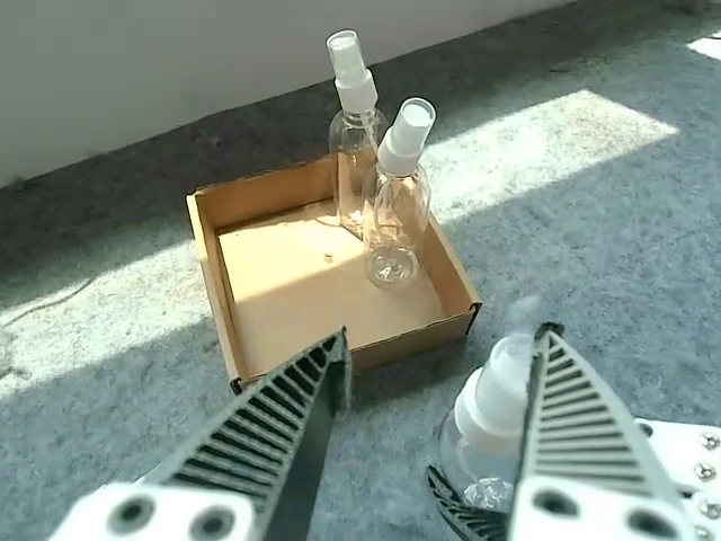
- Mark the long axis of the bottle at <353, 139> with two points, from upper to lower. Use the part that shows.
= <359, 31> and <347, 237>
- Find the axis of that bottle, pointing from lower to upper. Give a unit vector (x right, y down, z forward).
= x=0.06, y=-0.63, z=-0.78
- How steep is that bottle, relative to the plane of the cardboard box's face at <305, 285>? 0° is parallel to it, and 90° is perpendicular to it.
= 84°
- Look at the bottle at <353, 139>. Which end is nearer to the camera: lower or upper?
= the upper end
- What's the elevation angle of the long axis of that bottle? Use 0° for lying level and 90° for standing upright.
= 84°
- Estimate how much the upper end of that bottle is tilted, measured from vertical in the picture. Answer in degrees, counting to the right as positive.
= 3
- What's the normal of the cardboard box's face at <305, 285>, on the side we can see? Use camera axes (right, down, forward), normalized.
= x=0.00, y=-0.57, z=-0.82
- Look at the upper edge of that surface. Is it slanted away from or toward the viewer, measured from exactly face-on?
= away from the viewer
